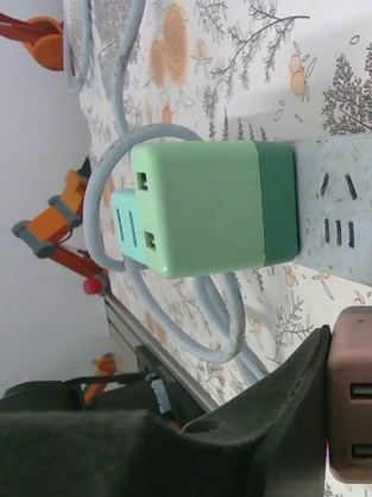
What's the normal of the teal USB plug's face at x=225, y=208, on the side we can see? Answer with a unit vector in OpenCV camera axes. x=0.27, y=0.14, z=-0.95
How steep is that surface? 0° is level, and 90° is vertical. 88°
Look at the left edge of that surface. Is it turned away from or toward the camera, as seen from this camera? toward
